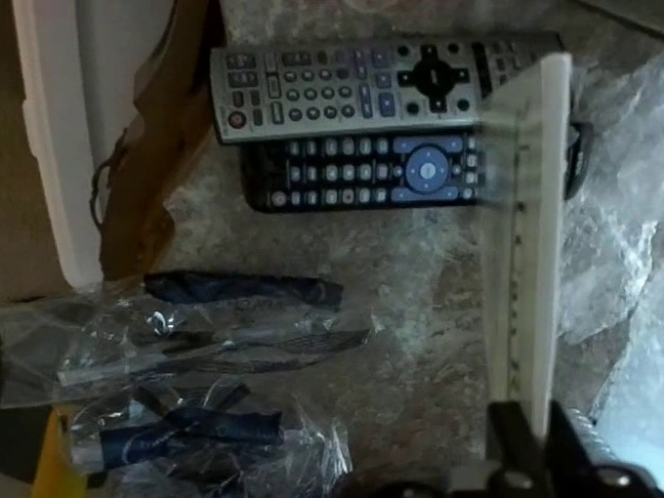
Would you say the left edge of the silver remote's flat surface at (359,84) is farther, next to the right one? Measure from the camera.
No.
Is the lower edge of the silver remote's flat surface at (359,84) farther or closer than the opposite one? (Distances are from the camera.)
Closer.
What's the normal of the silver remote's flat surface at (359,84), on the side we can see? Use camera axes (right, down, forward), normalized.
x=0.09, y=-0.27, z=-0.96
